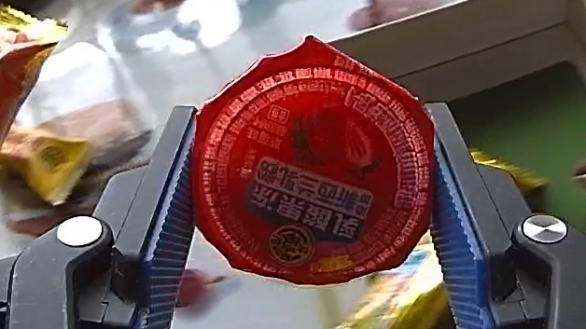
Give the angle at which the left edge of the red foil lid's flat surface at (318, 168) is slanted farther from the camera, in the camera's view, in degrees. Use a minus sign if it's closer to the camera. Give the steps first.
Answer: Normal (right, down, forward): [-0.07, 0.10, -0.99]
Result: 1
